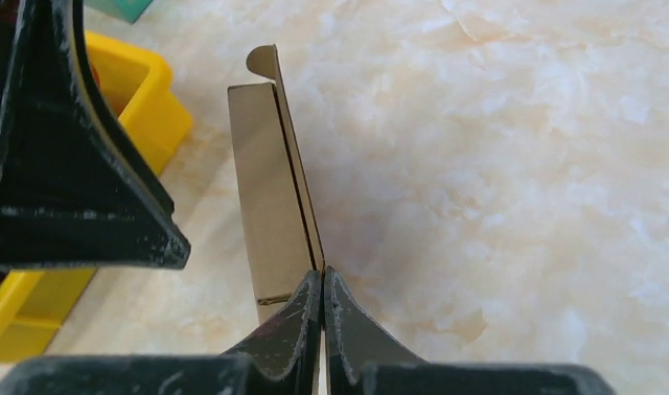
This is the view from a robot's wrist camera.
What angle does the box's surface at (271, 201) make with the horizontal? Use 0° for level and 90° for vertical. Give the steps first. Normal (right, down, forward): (-0.09, -0.53, -0.84)
Up: (-0.25, -0.39, -0.89)
Result: 12 degrees
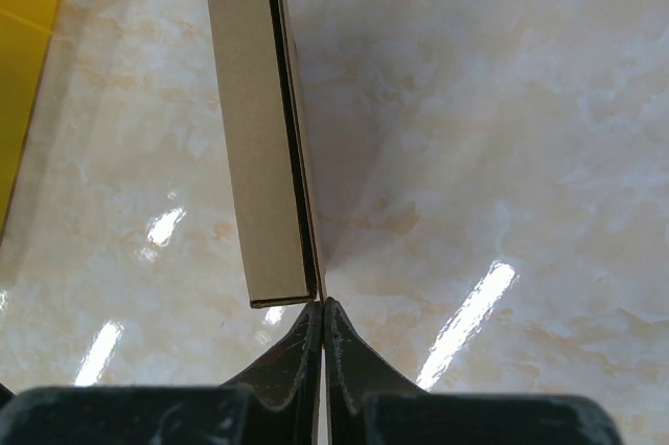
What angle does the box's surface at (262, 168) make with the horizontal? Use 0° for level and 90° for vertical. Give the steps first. Normal (right, down, forward): (-0.13, 0.02, -0.99)
Up: (-0.20, 0.07, -0.98)
Result: 5 degrees
